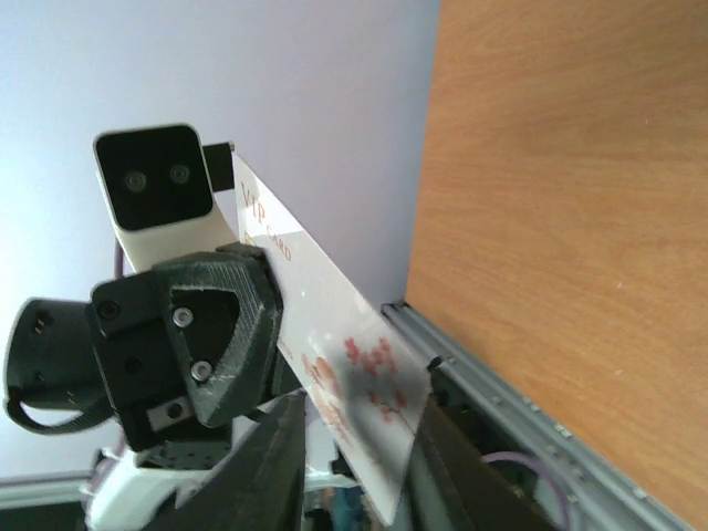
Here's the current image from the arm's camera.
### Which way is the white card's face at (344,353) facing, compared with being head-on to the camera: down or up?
Down.

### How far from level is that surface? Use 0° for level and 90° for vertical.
22°.

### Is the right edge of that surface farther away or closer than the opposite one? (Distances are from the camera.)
Closer.

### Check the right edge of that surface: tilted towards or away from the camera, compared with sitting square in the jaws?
Towards the camera.

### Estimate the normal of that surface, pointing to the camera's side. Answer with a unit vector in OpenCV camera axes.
x=-0.82, y=0.23, z=-0.52

